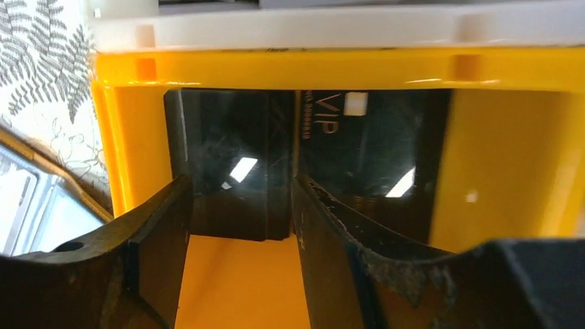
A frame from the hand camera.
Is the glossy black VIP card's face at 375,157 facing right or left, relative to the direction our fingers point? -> left
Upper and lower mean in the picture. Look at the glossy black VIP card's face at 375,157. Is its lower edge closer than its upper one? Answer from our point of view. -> no
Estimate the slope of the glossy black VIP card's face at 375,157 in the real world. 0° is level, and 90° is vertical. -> 2°
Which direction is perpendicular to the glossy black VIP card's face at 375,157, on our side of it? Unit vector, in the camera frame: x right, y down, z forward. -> [-0.09, 0.37, -0.93]
